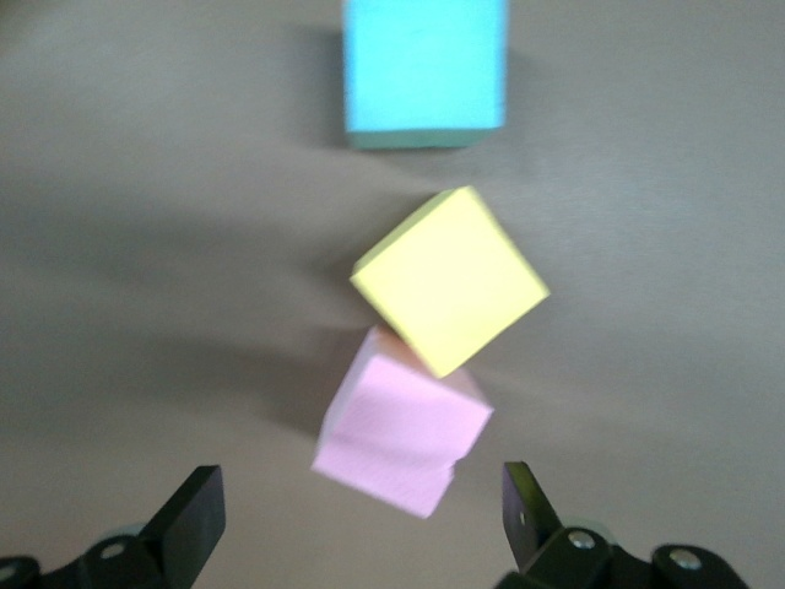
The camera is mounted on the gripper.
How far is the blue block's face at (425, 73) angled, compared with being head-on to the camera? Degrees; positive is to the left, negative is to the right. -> -6
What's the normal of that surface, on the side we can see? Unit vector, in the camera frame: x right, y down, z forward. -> [0.03, 0.22, -0.98]
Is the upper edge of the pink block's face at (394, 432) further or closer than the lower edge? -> closer
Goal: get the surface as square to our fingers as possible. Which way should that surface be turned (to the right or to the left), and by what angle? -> turn it to the left by 1°
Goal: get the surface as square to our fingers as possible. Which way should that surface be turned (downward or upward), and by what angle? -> turn it upward by 3°
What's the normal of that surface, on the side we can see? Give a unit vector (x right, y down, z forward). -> [0.03, 0.17, -0.99]
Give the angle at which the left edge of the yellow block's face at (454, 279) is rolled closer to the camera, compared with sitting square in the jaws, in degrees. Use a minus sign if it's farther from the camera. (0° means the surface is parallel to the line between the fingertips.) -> 2
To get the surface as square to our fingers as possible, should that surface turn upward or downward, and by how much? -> turn it upward by 4°
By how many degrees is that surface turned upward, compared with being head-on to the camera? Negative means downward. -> -8
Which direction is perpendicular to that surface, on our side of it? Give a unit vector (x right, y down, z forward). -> [0.03, 0.18, -0.98]
